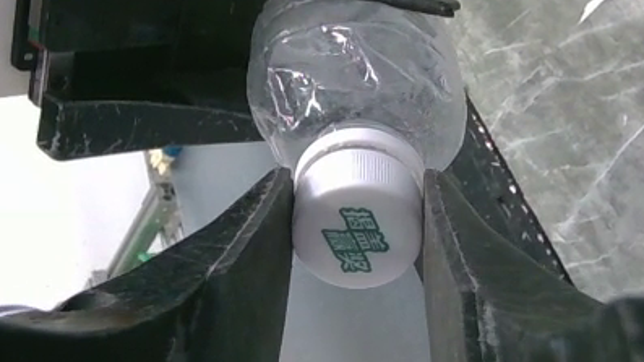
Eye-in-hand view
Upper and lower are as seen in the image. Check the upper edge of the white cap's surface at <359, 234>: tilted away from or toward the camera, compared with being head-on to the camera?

toward

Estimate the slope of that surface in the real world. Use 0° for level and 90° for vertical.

59 deg

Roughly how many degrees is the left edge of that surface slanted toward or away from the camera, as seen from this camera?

1 deg away

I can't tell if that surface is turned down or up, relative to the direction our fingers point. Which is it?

up

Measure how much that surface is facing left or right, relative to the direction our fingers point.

2 deg right

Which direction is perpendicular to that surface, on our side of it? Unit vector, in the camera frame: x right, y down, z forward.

[-0.06, 0.55, -0.84]

